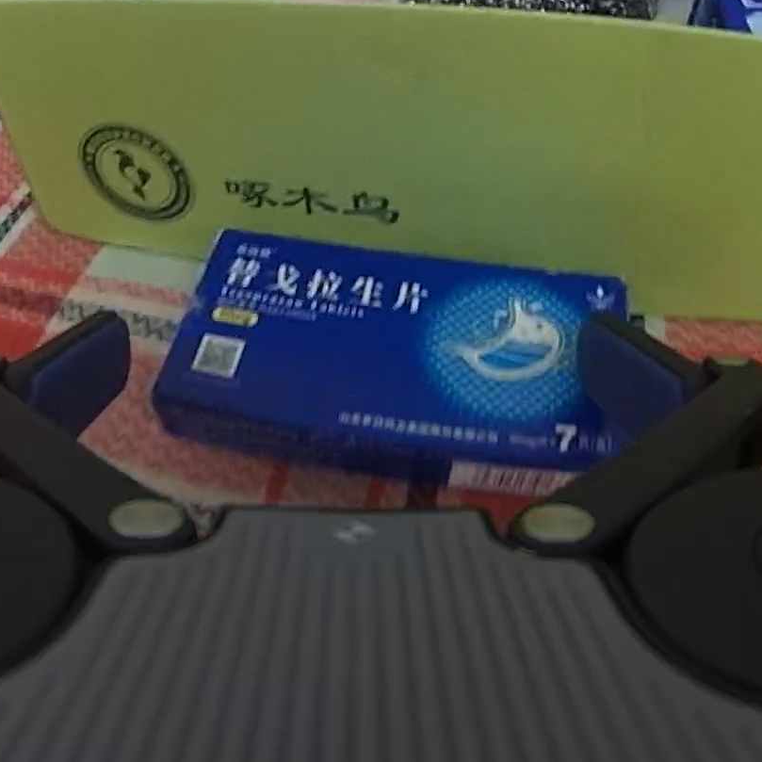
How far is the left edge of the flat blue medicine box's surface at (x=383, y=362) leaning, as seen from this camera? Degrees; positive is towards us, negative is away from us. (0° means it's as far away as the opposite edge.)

-2

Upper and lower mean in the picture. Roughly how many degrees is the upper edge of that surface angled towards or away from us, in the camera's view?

34° away

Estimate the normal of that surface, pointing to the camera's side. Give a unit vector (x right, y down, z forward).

(-0.03, -0.54, -0.84)

